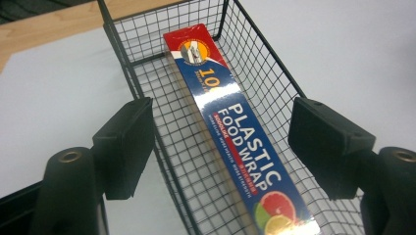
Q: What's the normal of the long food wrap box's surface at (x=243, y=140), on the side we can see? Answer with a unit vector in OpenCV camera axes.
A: (0.09, -0.36, -0.93)
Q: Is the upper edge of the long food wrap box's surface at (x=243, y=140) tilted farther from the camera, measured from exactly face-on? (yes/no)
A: Yes.
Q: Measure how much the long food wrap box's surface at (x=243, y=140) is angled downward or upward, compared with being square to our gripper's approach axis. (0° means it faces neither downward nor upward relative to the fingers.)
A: Up by 39°.
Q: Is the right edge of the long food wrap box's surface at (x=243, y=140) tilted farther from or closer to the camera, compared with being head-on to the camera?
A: Farther.
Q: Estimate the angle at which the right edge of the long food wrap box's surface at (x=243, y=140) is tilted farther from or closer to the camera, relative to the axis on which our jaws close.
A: Farther by 5°.
